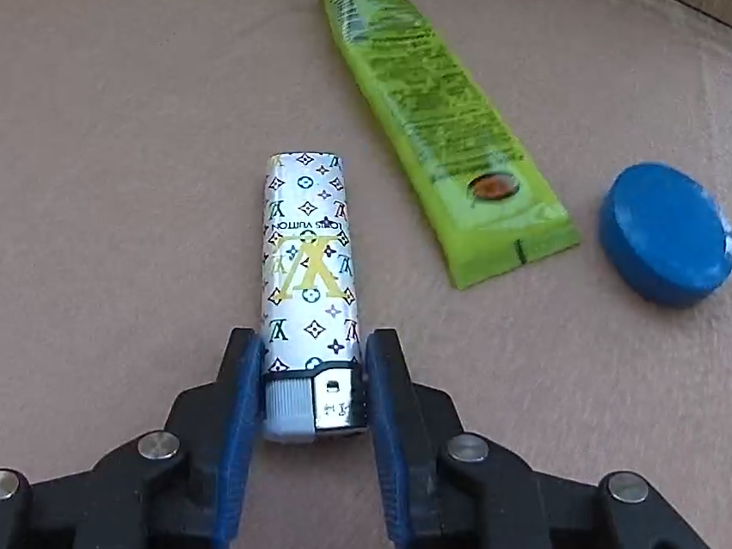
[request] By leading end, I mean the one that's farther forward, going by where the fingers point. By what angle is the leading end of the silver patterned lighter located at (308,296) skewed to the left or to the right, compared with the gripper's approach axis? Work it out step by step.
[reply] Ends: upper (299,152); lower (317,441)
Axis, lower to upper (right, down, forward): (-0.11, -0.84, 0.53)
Fingers: (-0.10, -0.37, 0.92)
Result: 4 degrees left
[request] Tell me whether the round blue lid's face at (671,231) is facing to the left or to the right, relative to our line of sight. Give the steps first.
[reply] Normal (right, down, forward): (0.07, -0.50, -0.86)
Result: Right
